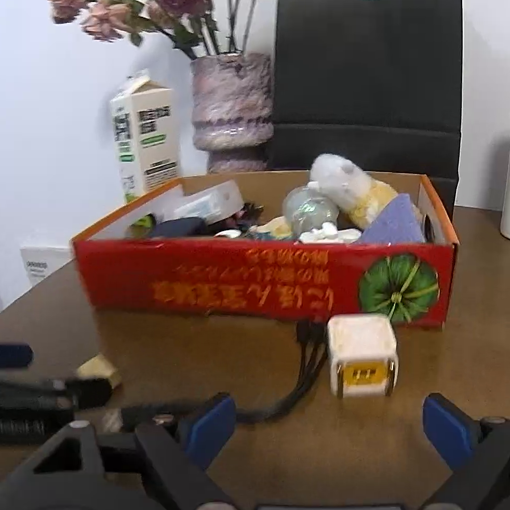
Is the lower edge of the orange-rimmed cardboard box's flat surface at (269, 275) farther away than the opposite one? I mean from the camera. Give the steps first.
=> Normal (right, down, forward): [-0.29, 0.45, -0.84]
Result: yes
